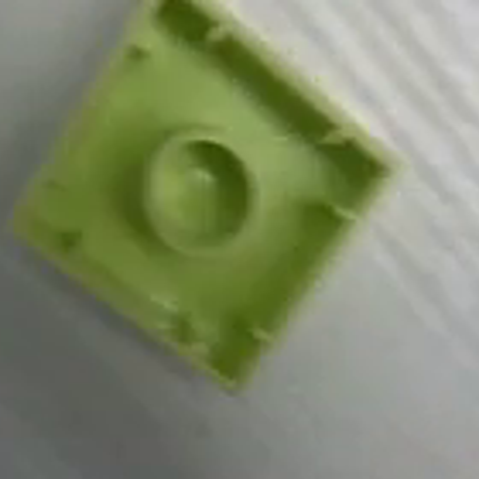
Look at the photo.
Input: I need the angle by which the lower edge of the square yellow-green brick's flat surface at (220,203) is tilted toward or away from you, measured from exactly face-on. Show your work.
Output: Normal (right, down, forward): x=0.03, y=0.03, z=-1.00
Result: 0°
